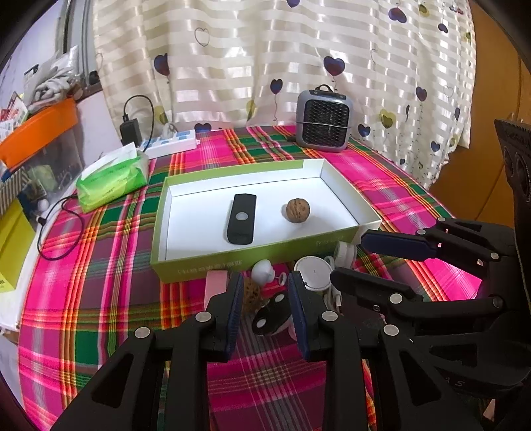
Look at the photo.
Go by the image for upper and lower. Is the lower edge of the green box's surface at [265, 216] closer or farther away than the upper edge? closer
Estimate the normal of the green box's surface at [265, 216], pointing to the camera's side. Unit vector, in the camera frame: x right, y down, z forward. [0.03, -0.74, -0.67]
